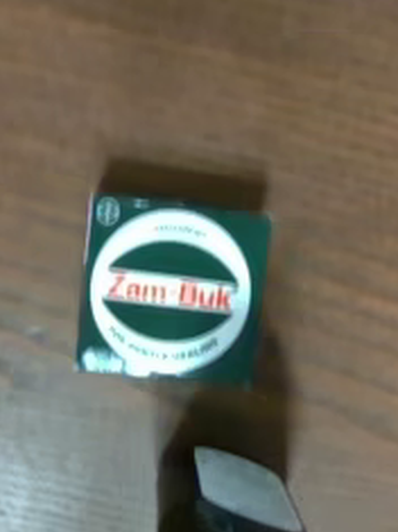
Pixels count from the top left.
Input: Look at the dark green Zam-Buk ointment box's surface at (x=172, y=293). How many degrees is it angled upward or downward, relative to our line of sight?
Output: 7° down
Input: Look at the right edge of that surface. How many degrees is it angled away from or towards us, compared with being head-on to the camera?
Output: 3° away
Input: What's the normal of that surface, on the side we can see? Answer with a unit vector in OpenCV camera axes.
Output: (0.08, 0.08, -0.99)
